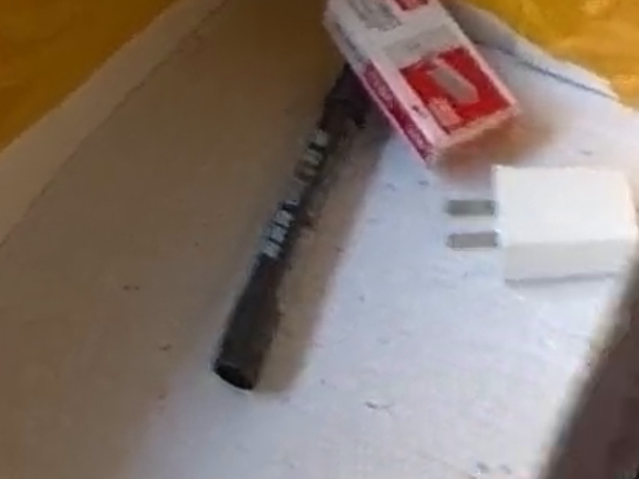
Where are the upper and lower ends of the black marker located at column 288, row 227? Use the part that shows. column 358, row 75 and column 229, row 384
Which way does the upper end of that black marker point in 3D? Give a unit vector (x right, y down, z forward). [0.34, -0.77, 0.53]
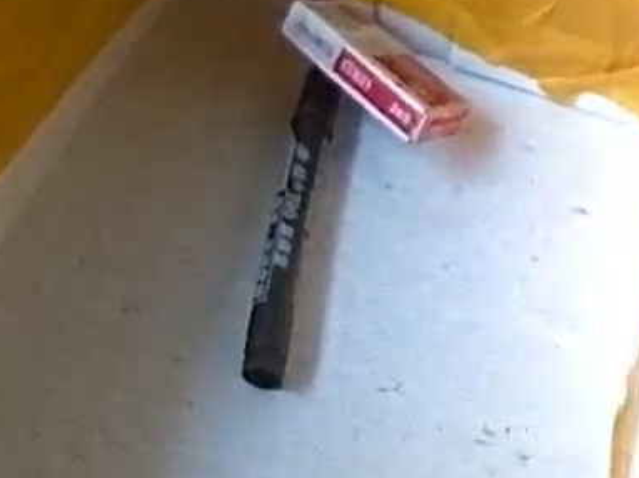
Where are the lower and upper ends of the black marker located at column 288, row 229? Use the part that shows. column 259, row 388 and column 327, row 72
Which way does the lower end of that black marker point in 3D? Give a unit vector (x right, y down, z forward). [-0.18, 0.80, -0.58]
